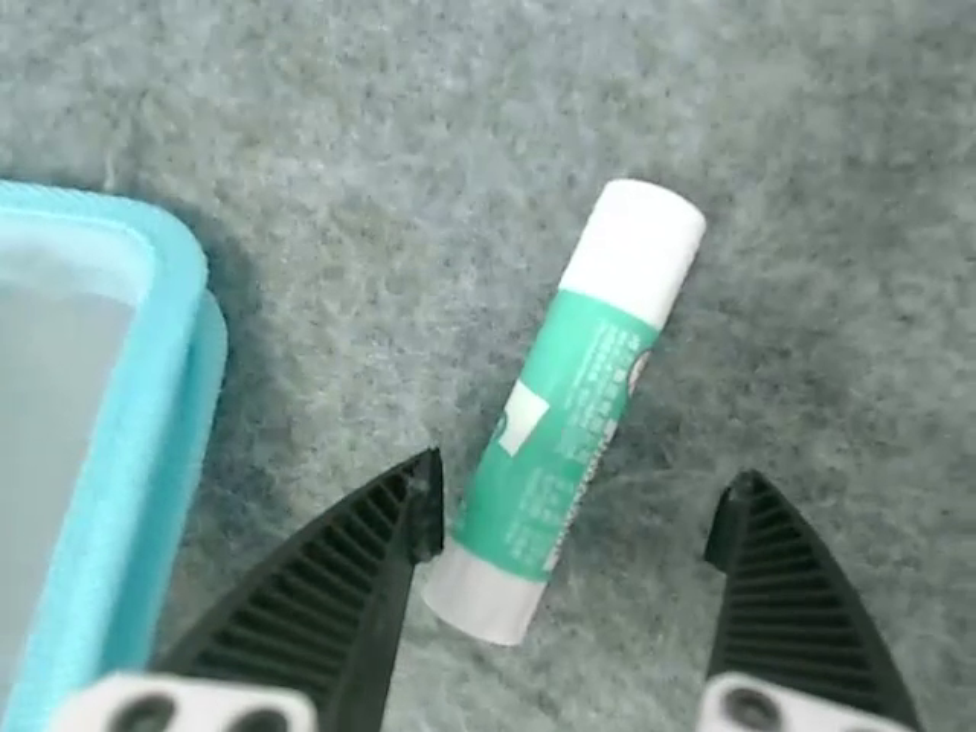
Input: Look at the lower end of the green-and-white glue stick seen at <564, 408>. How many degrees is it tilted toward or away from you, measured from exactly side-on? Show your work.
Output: Ends: lower <466, 632>; upper <661, 187>
Axis, upper to lower (right, down, forward): (-0.41, 0.91, -0.05)
Result: 3 deg toward
